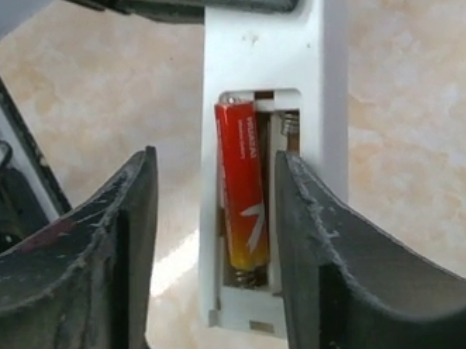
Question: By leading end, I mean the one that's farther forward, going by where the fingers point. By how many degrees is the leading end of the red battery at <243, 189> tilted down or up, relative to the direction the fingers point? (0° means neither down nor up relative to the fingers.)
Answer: up by 39°

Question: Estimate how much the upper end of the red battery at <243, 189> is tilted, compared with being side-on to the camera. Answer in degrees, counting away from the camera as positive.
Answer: -9

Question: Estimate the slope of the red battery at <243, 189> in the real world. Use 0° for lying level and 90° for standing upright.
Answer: 28°

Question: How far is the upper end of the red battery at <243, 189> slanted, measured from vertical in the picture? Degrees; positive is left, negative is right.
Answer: 5

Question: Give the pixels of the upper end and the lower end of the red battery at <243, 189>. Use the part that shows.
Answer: <235, 98> and <251, 285>

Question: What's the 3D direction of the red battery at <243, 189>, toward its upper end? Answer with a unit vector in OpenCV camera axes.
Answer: x=-0.09, y=-0.99, z=-0.13

